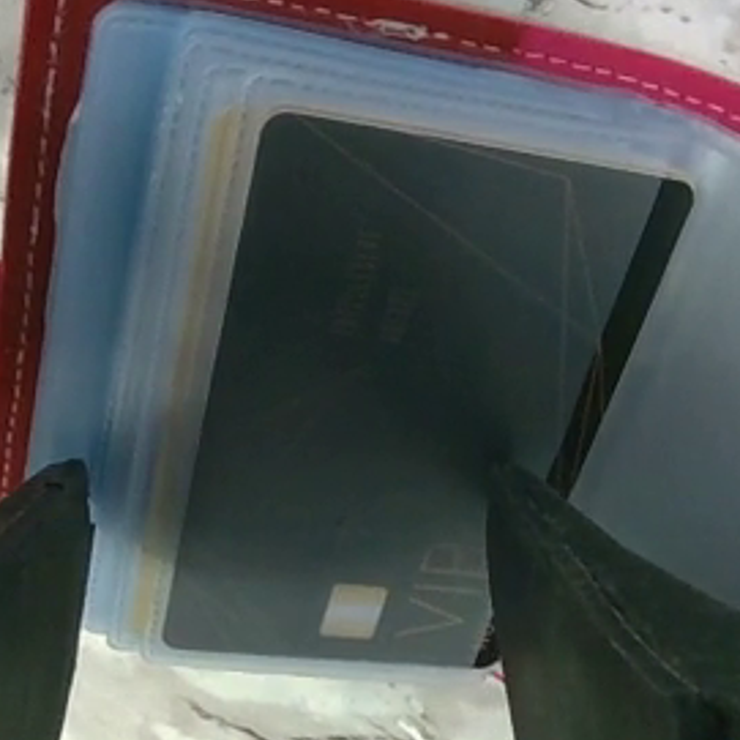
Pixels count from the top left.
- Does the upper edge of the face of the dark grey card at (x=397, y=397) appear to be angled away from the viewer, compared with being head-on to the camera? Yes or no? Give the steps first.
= Normal (right, down, forward): (0.10, 0.53, -0.85)
Result: no
